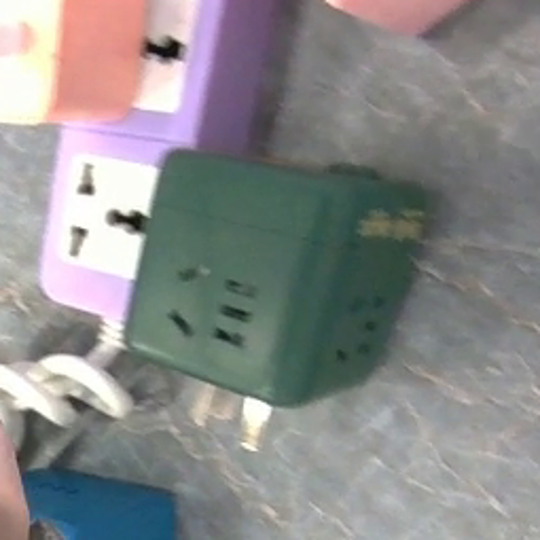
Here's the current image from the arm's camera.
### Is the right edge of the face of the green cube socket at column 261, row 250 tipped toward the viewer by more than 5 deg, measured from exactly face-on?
yes

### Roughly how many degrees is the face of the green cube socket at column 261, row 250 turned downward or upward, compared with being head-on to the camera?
0 deg

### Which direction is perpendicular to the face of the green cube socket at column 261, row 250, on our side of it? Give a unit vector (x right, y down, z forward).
x=-0.41, y=0.02, z=-0.91

